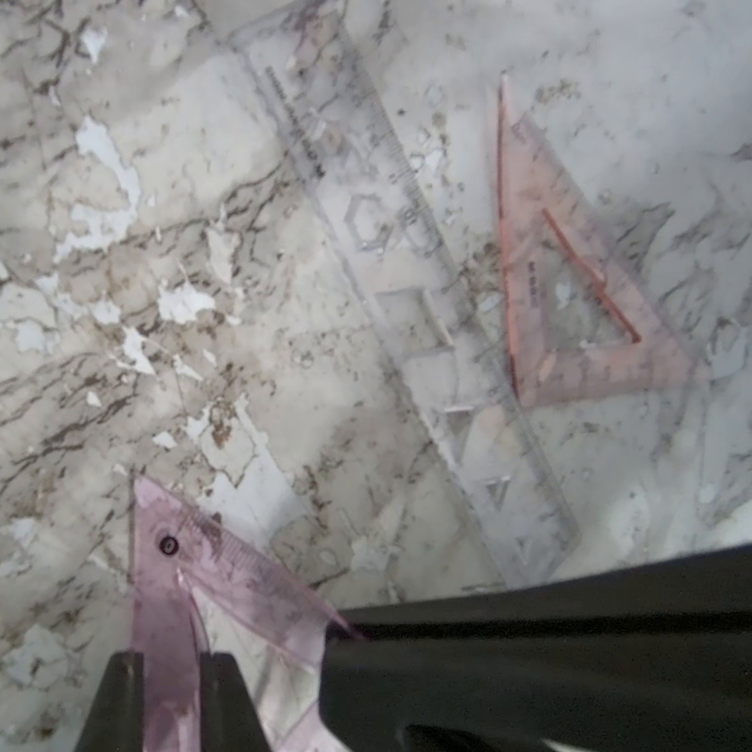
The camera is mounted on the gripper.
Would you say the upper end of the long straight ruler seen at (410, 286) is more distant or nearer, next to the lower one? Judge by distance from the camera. nearer
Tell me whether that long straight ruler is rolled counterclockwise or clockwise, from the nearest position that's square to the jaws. CCW
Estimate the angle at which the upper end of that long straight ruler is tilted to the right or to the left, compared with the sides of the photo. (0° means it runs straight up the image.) 27 degrees left
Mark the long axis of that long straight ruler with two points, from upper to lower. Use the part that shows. (266, 1) and (555, 579)
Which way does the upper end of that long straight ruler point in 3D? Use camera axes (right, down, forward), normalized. x=-0.44, y=-0.84, z=-0.32
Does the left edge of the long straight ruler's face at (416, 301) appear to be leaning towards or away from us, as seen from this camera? towards
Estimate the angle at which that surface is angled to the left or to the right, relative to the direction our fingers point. 17 degrees right
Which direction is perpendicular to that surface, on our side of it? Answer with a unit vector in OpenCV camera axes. x=0.65, y=-0.05, z=-0.76
